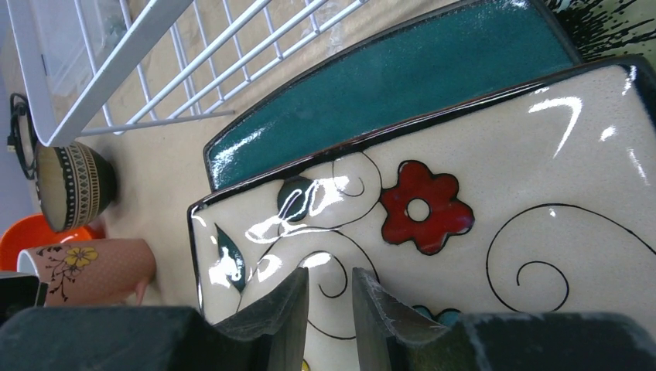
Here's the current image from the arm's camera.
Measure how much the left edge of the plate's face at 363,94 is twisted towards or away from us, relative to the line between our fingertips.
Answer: Away by 26°.
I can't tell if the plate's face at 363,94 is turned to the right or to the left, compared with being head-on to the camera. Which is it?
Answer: Left.
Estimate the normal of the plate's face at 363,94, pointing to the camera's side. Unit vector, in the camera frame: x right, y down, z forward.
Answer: [-0.44, 0.20, -0.88]
